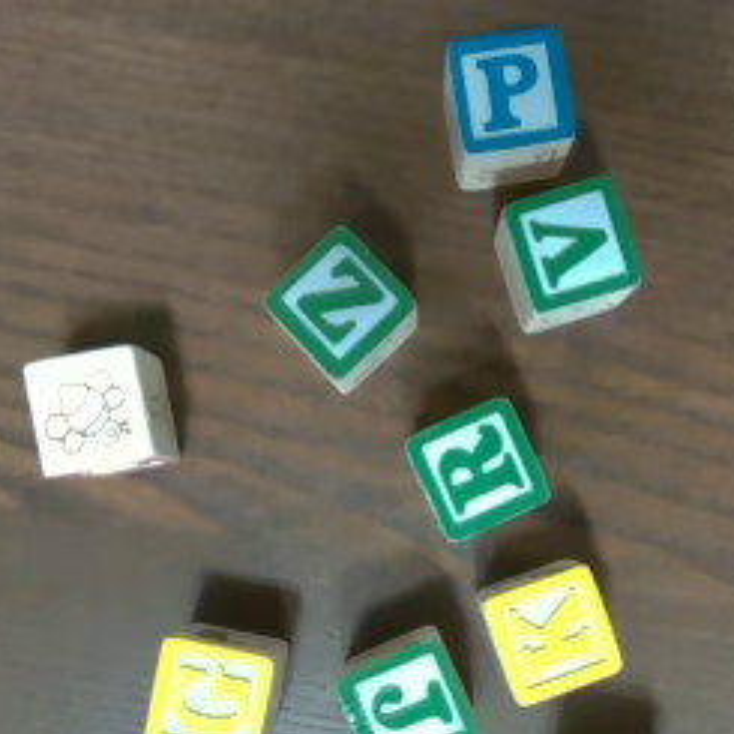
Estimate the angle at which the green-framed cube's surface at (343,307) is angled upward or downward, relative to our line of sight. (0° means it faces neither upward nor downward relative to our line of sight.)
upward by 11 degrees
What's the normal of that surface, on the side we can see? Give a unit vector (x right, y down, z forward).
x=-0.05, y=-0.14, z=-0.99
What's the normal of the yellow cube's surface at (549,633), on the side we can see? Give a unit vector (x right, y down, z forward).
x=-0.04, y=-0.15, z=-0.99
